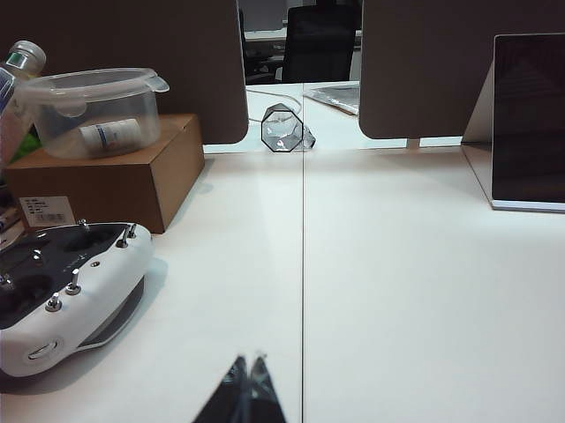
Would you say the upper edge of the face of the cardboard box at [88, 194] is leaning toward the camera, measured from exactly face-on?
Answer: yes
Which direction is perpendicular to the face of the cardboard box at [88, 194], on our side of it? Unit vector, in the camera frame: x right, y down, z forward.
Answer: x=-0.04, y=0.46, z=-0.89
